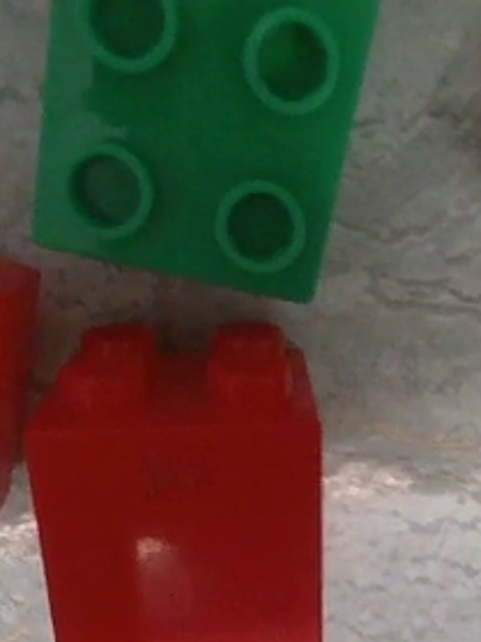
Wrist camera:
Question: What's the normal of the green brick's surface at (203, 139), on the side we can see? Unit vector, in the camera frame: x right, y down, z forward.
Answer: x=-0.03, y=0.24, z=-0.97

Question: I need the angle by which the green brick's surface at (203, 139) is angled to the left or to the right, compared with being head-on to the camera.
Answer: 4 degrees left.

